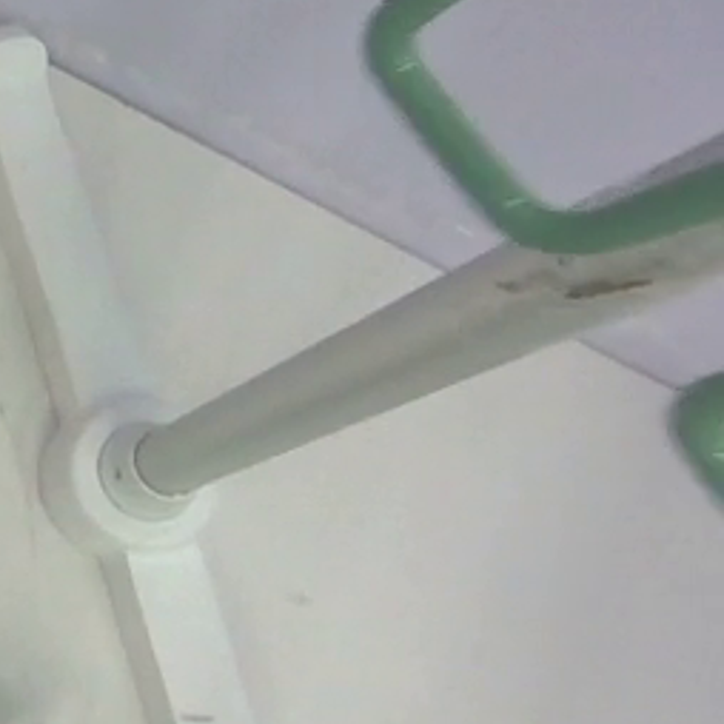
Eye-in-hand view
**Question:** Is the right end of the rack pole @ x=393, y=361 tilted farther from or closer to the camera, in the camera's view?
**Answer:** closer

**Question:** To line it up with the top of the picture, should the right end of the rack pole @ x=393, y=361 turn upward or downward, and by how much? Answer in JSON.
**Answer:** {"turn": "down", "degrees": 23}

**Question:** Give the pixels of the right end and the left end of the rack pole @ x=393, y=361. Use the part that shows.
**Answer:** x=720, y=224 and x=136, y=471

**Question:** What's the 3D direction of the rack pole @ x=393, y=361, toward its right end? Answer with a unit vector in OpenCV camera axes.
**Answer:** (0.49, -0.25, -0.84)

